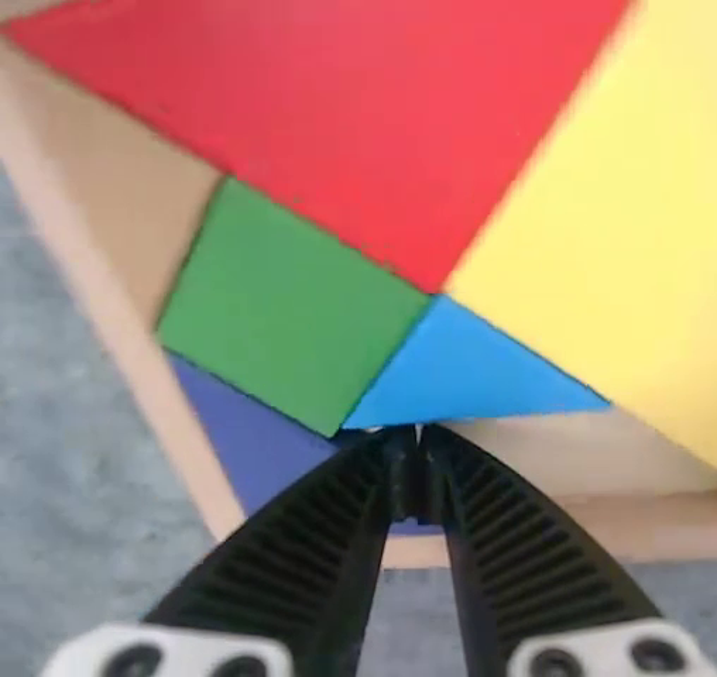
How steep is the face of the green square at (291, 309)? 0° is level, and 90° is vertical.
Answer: 2°
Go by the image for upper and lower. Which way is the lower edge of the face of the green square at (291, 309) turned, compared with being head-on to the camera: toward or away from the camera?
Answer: away
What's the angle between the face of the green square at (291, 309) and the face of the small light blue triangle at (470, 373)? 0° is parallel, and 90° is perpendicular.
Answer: 2°
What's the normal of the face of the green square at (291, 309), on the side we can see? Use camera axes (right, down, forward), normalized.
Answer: x=-0.22, y=0.50, z=-0.84
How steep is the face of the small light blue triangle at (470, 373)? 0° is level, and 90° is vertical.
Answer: 0°
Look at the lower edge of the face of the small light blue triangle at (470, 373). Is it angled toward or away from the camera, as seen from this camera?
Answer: away
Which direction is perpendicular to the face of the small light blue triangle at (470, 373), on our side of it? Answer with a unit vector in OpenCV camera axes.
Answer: x=-0.20, y=0.52, z=-0.83
